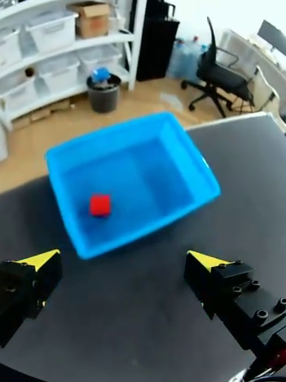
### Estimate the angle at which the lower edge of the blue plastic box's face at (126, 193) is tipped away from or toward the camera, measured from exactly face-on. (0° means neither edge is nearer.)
toward the camera by 15 degrees

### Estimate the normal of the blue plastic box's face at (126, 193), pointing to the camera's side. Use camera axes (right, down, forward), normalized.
x=0.19, y=-0.28, z=-0.94

